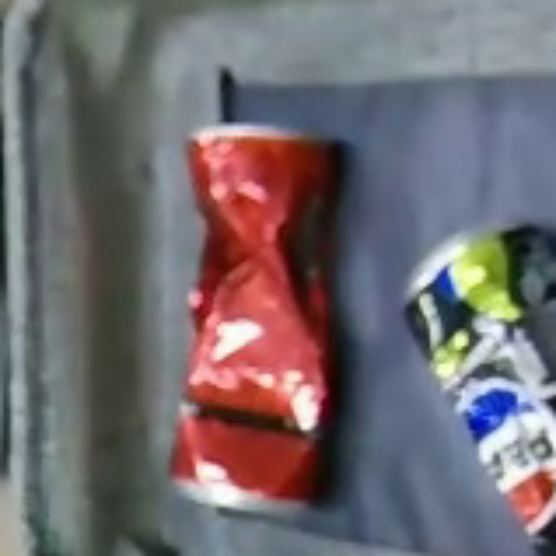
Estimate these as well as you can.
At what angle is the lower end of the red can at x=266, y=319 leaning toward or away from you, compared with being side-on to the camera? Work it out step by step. Ends: lower x=252, y=509; upper x=271, y=128
Axis, upper to lower (right, down, forward): [-0.07, 1.00, 0.03]
Result: 3 degrees away from me
